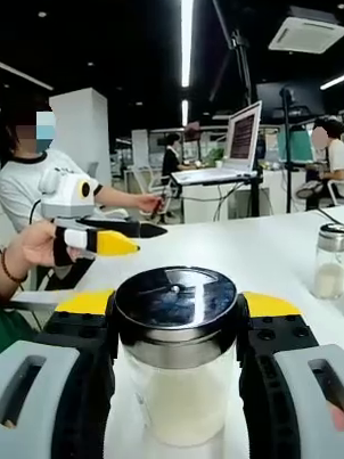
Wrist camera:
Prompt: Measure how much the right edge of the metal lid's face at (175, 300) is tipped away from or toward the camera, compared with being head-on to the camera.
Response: 0°.

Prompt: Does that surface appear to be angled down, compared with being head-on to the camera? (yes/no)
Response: No.

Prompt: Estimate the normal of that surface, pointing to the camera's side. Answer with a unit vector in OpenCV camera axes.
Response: [-0.01, -0.92, -0.40]

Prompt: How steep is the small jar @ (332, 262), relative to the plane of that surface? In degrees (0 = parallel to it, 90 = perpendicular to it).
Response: 79°.

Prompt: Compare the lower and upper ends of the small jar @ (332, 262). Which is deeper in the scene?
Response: Lower.

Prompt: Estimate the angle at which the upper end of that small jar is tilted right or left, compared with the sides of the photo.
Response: Right by 7°.

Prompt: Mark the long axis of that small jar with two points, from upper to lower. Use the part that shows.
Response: (335, 225) and (326, 299)

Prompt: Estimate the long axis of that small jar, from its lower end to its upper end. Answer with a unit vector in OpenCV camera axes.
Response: [-0.07, -0.97, -0.22]

